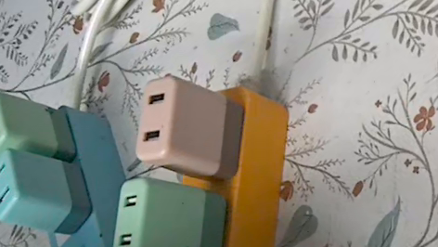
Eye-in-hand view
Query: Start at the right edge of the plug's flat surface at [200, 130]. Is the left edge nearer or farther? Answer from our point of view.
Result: Nearer.
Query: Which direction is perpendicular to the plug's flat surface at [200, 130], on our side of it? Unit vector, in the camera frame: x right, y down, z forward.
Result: (0.63, -0.11, -0.77)
